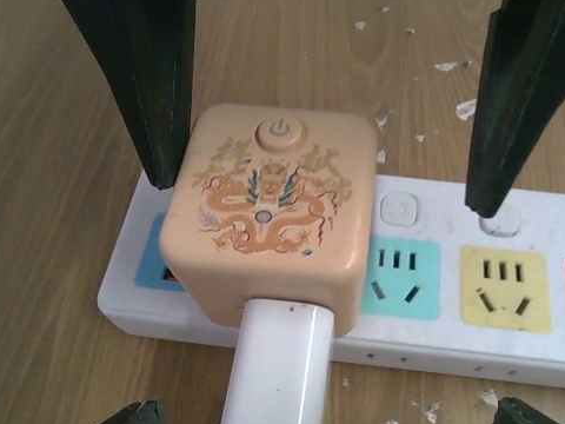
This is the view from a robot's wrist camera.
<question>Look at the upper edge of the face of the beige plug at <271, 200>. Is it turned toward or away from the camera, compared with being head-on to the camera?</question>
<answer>Away.</answer>
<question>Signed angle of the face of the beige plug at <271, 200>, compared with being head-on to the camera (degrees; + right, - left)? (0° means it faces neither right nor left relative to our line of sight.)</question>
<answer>-8</answer>
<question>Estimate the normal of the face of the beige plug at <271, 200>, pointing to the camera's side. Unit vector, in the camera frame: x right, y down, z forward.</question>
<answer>x=-0.10, y=-0.51, z=-0.85</answer>
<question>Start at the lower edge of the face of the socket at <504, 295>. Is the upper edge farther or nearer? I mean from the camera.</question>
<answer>Farther.</answer>
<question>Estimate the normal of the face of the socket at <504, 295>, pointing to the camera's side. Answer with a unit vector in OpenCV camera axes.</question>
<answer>x=-0.07, y=-0.54, z=-0.84</answer>
